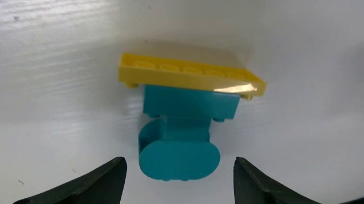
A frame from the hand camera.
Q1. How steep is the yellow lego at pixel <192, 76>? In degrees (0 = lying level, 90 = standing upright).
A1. 1 degree

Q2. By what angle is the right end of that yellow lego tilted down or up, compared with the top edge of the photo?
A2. Down by 7 degrees

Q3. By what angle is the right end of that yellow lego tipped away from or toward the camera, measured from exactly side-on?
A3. Away from the camera by 15 degrees

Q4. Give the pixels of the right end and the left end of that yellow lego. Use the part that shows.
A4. <266, 85> and <118, 66>

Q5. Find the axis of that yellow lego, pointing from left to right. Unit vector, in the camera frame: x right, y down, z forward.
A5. (0.97, 0.09, 0.21)

